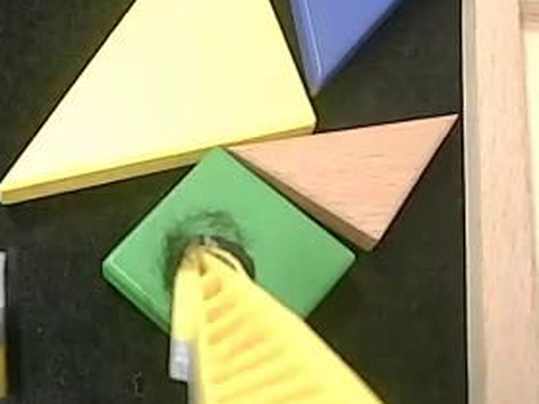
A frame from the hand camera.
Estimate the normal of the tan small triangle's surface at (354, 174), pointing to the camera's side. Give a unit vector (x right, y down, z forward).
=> (0.25, -0.38, -0.89)
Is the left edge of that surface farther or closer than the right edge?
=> closer
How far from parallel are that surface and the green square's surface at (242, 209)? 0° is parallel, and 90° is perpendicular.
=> 5 degrees
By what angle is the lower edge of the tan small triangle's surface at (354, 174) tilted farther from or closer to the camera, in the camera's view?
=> 26 degrees closer
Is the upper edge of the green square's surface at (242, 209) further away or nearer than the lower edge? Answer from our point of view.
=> further away
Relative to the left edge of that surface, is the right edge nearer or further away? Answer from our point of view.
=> further away
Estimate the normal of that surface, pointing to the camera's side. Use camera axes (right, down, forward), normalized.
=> (0.20, -0.32, -0.92)
